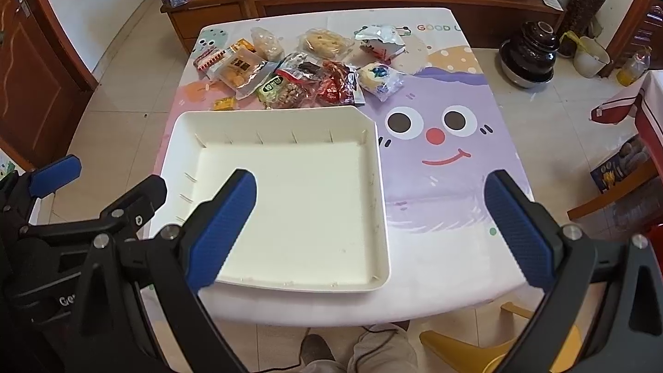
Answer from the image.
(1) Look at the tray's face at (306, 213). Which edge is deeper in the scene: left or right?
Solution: Left
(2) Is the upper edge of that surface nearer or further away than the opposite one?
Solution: Further away
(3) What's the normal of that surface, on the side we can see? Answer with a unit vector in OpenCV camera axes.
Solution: (-0.09, -0.34, -0.93)
